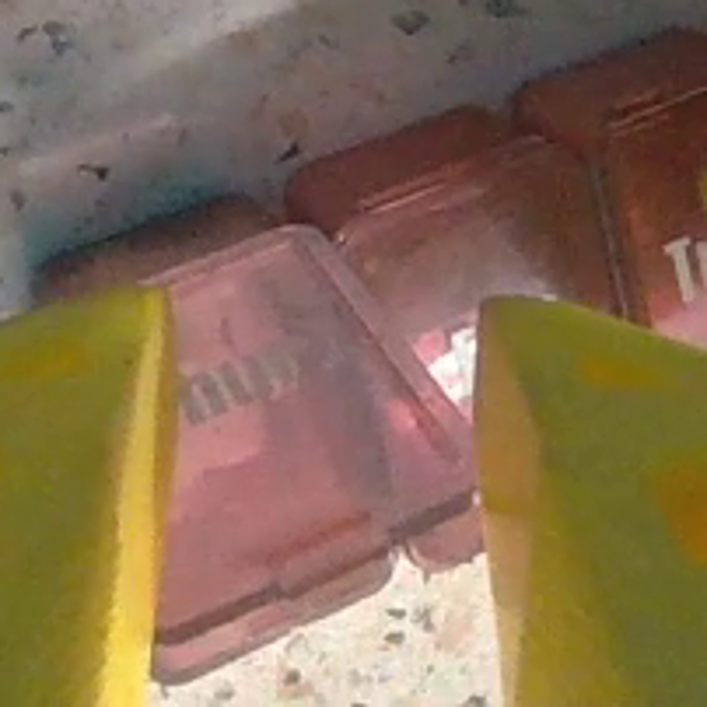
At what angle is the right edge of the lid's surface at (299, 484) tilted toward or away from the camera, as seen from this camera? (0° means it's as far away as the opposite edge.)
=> away by 20 degrees
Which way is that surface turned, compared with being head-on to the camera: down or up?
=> down
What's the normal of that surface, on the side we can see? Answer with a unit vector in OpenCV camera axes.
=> x=0.34, y=0.41, z=-0.85
